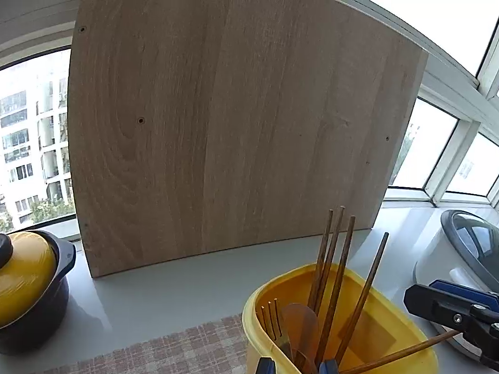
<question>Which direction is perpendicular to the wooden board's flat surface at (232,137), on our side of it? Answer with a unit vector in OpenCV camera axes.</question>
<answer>[0.41, 0.37, -0.83]</answer>
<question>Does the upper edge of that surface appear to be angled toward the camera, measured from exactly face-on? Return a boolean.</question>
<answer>true</answer>
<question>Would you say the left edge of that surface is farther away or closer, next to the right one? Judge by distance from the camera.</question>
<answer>closer</answer>
